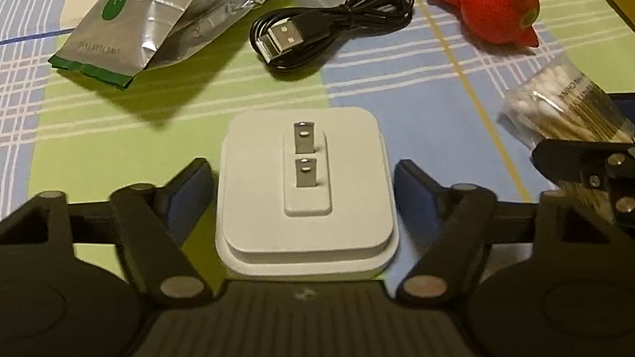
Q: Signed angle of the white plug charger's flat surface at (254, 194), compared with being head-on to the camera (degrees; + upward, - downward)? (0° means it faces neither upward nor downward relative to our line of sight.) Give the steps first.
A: Normal (right, down, forward): [0.02, -0.45, -0.90]
Result: 24
